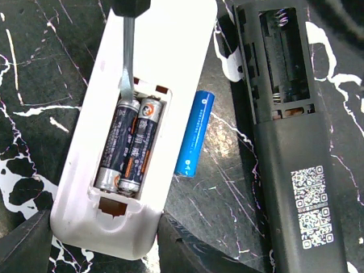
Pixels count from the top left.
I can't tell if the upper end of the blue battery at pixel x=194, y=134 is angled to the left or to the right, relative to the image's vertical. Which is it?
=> right
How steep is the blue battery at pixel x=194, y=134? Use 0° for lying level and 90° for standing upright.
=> 0°
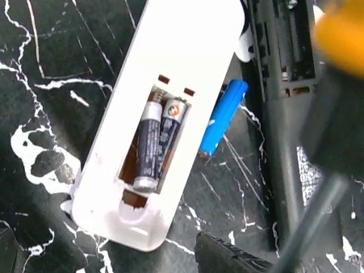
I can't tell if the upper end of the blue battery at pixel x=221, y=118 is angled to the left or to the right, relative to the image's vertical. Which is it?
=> right
